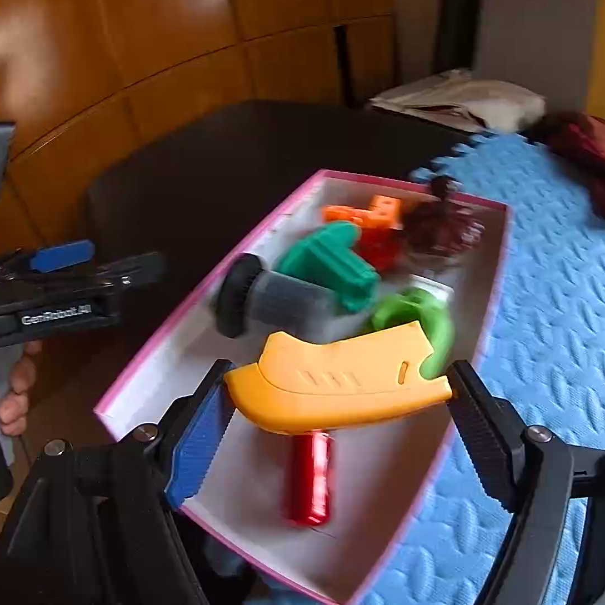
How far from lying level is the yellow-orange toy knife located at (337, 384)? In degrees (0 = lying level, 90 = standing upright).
7 deg.
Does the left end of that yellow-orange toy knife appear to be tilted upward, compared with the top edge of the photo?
No.
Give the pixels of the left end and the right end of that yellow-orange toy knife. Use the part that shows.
(227, 400) and (446, 361)
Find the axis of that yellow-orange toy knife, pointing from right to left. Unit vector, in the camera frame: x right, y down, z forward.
(-0.99, 0.14, -0.04)
